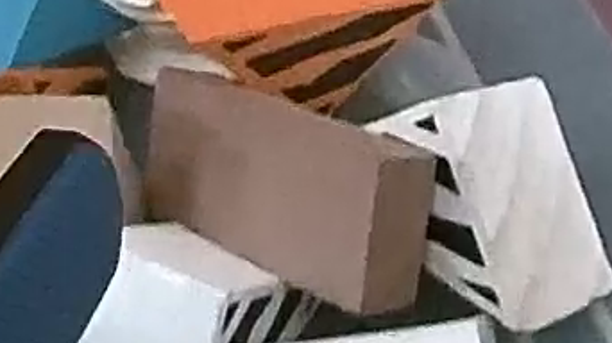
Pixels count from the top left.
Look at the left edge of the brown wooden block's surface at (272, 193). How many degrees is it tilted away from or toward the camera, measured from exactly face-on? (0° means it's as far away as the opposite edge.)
46 deg away

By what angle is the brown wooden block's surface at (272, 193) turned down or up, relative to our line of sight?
5 deg down

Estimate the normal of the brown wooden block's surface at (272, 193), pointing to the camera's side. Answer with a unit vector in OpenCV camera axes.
[-0.70, 0.05, -0.71]

